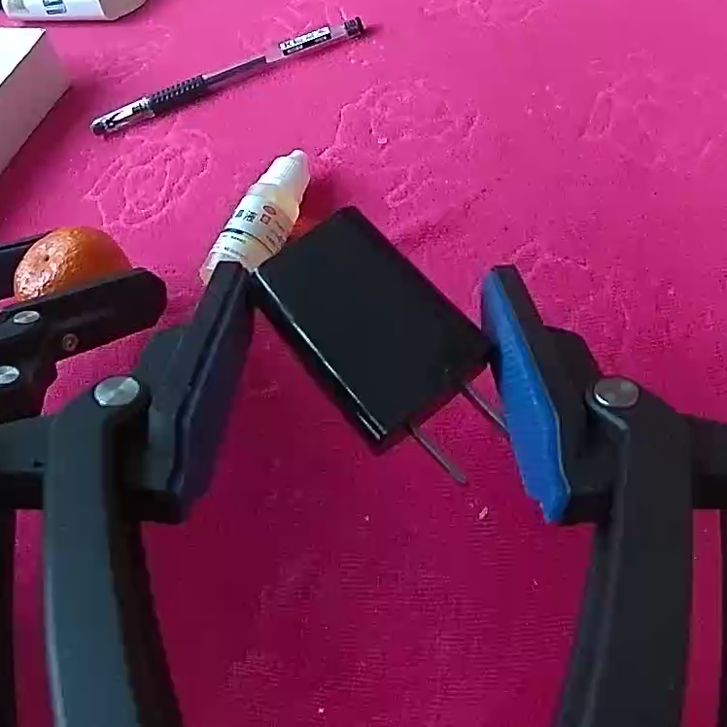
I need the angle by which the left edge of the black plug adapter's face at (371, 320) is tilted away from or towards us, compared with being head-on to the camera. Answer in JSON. {"direction": "away", "degrees": 1}
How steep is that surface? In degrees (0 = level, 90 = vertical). 15 deg
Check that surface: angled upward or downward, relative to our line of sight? up
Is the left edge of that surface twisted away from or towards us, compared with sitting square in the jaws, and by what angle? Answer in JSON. {"direction": "away", "degrees": 1}
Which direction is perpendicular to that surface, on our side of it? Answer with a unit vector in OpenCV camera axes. (-0.02, -0.25, -0.97)
